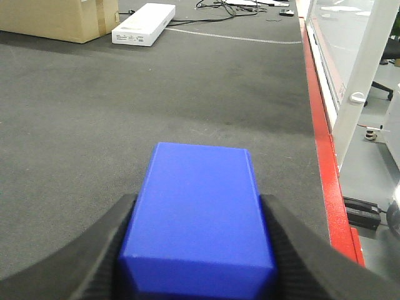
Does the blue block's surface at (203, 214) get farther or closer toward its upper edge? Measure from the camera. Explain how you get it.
Normal (right, down, forward): [0.08, -0.89, -0.44]
Result: farther
